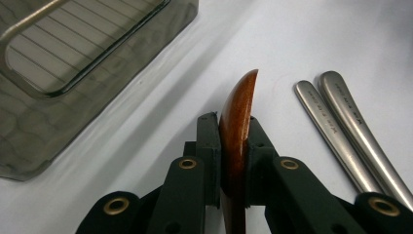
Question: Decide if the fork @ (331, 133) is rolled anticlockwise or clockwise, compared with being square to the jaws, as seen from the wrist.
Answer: anticlockwise

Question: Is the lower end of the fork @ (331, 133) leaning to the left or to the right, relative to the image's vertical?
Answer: to the right

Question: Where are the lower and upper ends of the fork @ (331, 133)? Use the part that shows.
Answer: (371, 194) and (298, 81)

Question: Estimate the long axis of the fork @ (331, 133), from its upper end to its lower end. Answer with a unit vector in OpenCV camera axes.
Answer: [0.37, 0.86, -0.36]

